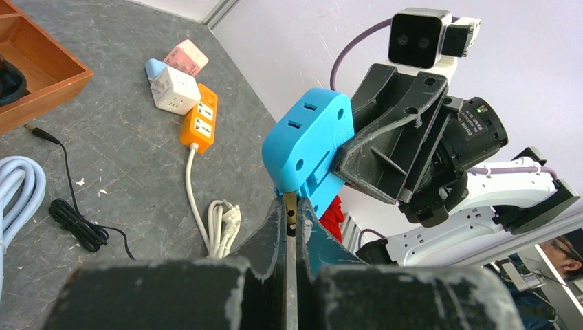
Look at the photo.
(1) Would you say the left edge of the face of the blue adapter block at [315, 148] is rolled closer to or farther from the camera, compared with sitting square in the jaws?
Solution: Closer.
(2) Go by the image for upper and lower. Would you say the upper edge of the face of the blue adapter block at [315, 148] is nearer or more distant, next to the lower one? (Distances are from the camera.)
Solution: Nearer.
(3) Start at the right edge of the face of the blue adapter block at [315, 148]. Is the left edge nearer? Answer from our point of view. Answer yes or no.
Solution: Yes.
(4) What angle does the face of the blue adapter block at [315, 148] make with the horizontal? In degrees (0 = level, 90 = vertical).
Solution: 51 deg.
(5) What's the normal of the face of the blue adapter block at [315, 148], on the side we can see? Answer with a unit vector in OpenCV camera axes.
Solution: [0.76, 0.33, -0.56]
